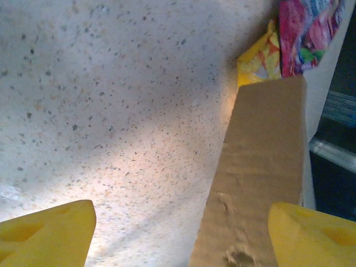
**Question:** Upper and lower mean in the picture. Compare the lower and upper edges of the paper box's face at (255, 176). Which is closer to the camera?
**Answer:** Lower.

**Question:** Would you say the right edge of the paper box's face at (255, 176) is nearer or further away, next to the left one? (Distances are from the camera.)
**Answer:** Nearer.

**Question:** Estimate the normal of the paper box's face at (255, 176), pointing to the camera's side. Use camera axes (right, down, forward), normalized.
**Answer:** x=-0.54, y=-0.51, z=-0.66

